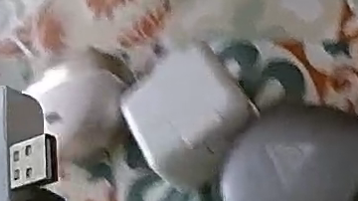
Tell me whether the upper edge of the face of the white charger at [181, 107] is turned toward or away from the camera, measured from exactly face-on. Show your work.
Normal (right, down, forward): [-0.50, -0.48, -0.73]
Result: away
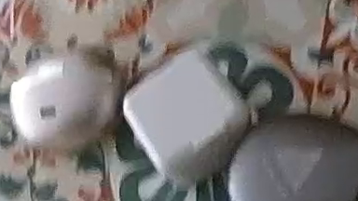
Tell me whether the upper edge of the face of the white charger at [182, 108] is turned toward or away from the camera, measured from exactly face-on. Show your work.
Normal (right, down, forward): [-0.36, -0.43, -0.82]
Result: away
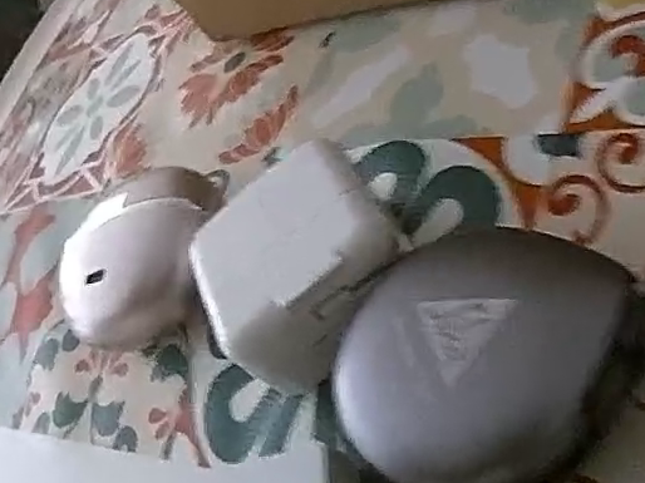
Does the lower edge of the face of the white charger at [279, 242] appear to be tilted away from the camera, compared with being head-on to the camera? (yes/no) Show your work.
Normal (right, down, forward): [-0.55, -0.51, -0.66]
Result: no
